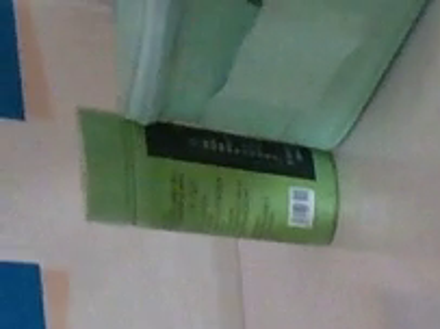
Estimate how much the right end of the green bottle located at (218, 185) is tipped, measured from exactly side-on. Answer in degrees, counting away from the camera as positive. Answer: 8
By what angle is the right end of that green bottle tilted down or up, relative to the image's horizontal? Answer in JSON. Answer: {"direction": "down", "degrees": 6}
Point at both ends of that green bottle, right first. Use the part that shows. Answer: (337, 198) and (83, 170)
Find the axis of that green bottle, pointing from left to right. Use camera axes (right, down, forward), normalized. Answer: (0.99, 0.04, 0.14)
